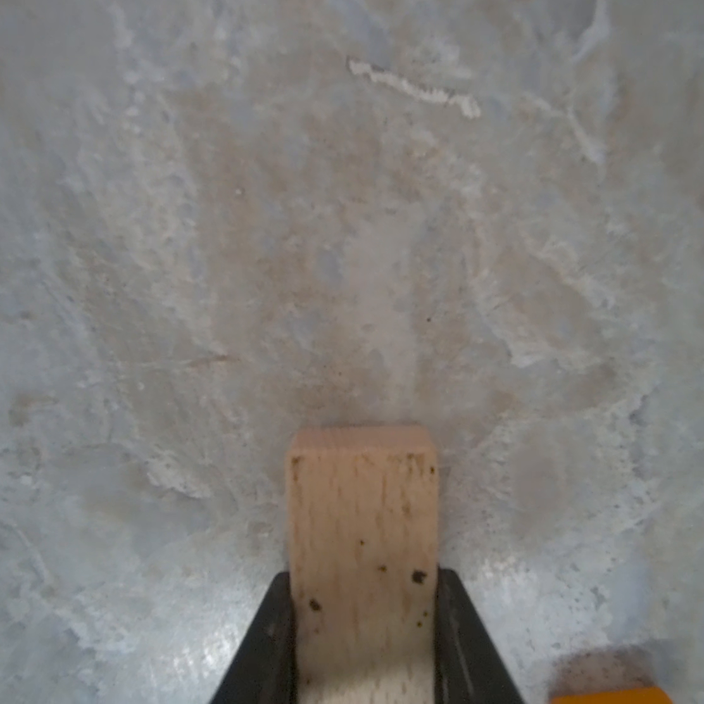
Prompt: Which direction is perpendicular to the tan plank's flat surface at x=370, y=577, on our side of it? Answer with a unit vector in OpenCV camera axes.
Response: x=-0.02, y=0.13, z=-0.99

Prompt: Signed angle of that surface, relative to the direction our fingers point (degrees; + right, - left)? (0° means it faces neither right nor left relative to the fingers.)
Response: 1

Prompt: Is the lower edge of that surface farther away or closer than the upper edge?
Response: farther away

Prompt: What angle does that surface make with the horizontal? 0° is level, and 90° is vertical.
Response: 1 degree

